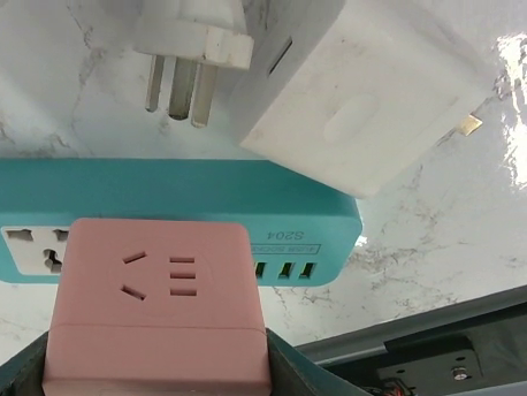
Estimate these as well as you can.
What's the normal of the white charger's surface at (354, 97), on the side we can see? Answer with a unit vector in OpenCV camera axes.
[0.12, 0.70, -0.70]

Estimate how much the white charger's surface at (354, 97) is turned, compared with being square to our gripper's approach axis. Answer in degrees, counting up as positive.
-4

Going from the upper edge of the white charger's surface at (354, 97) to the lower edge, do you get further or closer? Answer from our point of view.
Further

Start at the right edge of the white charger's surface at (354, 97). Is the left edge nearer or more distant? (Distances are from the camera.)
Nearer

